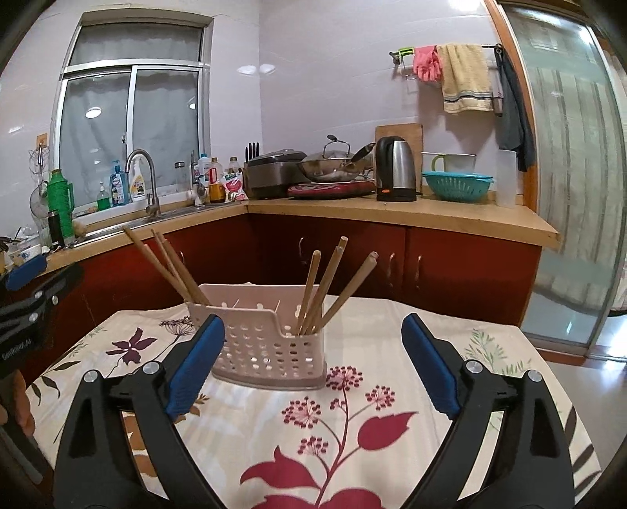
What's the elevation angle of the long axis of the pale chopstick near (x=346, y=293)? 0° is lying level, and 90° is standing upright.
55 degrees
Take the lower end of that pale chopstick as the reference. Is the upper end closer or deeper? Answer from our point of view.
closer
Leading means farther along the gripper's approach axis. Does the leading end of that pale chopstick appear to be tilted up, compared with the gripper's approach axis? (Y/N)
N
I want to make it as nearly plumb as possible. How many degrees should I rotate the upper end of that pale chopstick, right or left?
turn it 29 degrees left
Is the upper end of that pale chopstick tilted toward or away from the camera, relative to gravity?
toward
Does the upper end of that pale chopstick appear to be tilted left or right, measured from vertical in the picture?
right
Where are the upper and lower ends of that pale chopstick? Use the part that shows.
(x=377, y=253) and (x=314, y=332)
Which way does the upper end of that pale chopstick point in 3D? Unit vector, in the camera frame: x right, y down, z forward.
(0.36, -0.68, -0.64)
